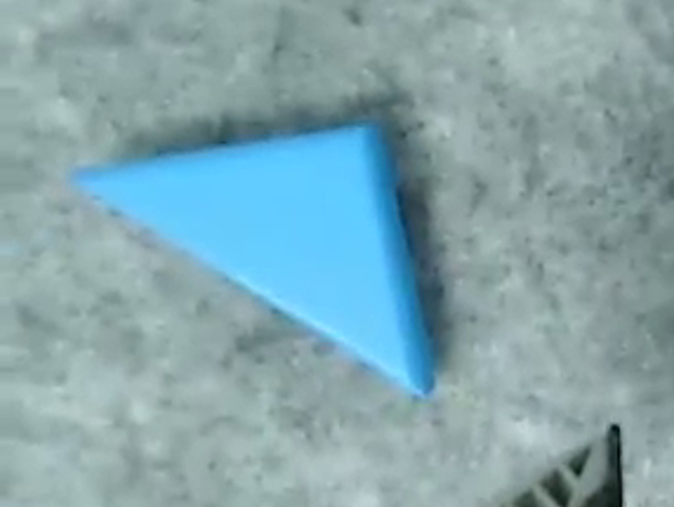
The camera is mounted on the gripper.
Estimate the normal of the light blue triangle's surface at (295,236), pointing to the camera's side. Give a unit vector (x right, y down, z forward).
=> x=-0.32, y=0.19, z=-0.93
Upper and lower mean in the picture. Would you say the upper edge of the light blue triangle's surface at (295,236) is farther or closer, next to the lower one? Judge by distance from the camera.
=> closer
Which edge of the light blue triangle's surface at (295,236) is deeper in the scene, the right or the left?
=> left
